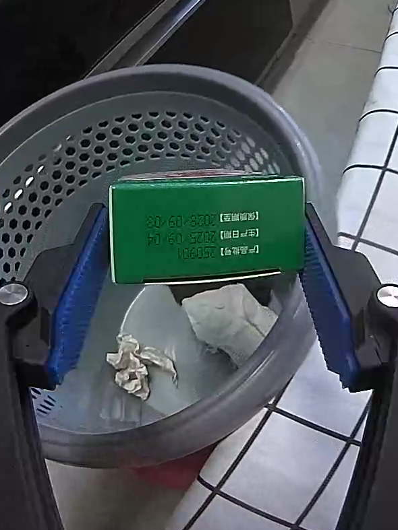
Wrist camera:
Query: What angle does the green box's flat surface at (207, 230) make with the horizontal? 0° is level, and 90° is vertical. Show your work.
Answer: Normal (right, down, forward): x=0.09, y=0.22, z=-0.97
Up: x=-0.22, y=-0.40, z=-0.89
Result: 41°.
